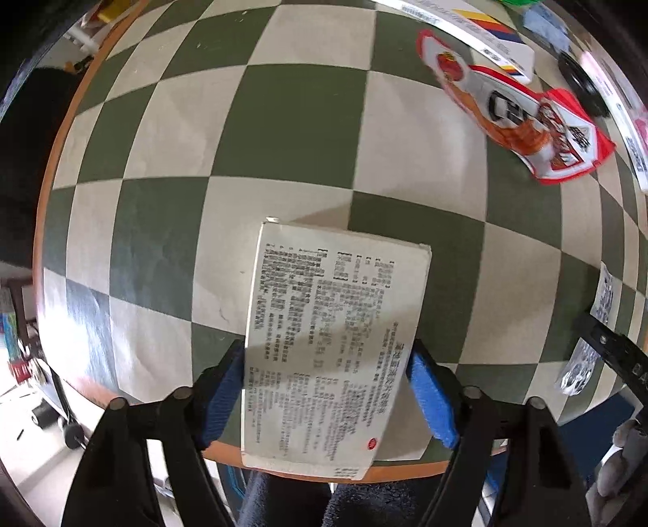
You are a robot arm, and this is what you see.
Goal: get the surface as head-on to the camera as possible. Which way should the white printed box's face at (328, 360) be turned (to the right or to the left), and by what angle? turn it to the left by 1°
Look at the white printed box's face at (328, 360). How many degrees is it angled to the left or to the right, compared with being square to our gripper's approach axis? to the left by 1°
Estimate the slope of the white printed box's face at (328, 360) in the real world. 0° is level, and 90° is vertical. 3°
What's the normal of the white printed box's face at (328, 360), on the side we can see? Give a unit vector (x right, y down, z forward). [-0.01, 0.03, -1.00]
